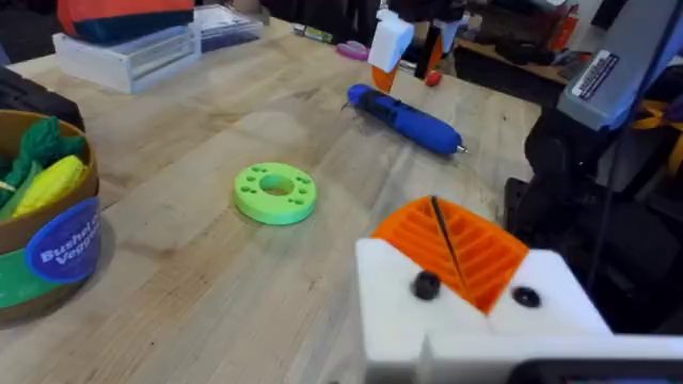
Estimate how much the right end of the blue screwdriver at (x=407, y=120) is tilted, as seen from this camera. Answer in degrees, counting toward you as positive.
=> 27
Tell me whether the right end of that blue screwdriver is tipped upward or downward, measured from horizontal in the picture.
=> downward
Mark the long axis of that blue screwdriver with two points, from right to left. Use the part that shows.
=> (x=466, y=152) and (x=349, y=88)
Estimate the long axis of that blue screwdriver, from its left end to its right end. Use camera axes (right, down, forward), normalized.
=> x=0.71, y=0.52, z=-0.48
